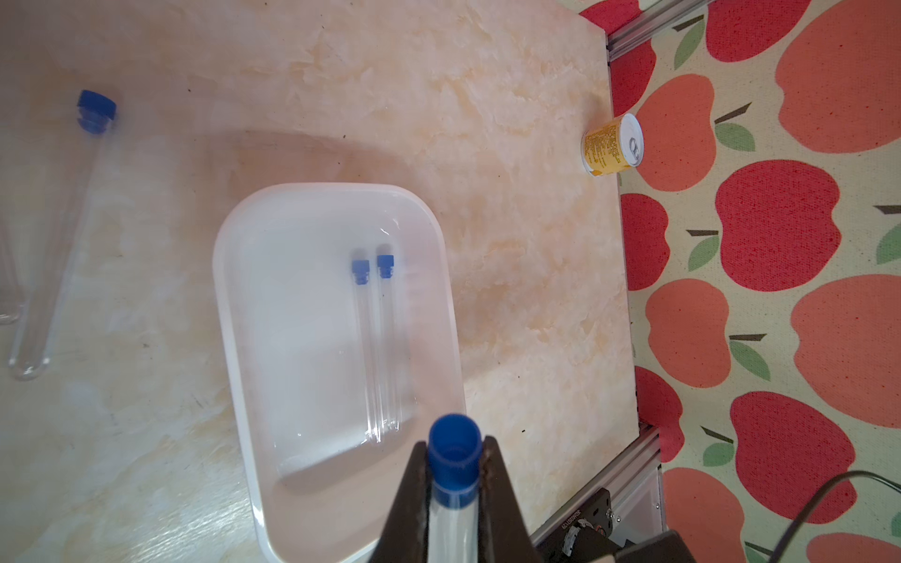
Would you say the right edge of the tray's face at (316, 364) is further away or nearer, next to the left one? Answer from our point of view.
Further away
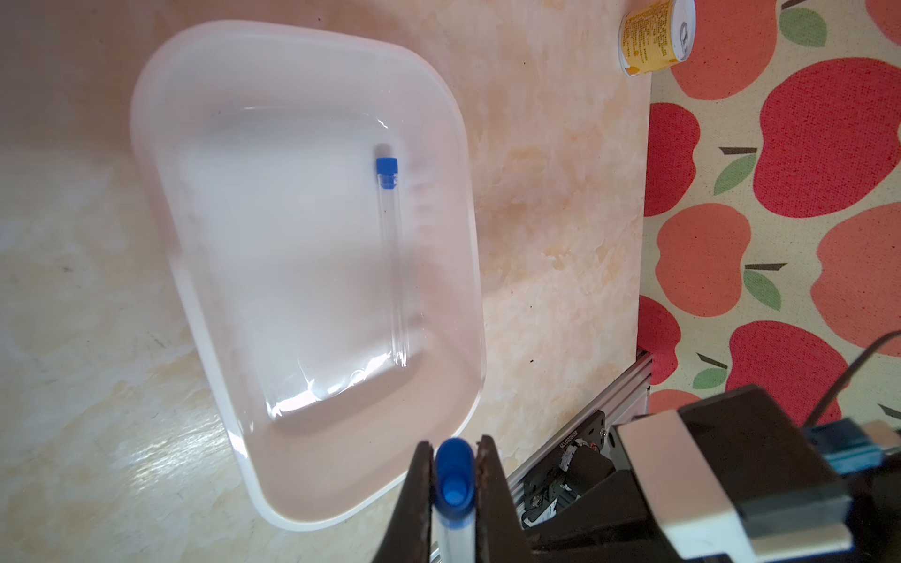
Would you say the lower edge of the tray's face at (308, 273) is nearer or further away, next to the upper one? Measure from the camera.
Further away
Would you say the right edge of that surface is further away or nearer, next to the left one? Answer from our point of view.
Further away
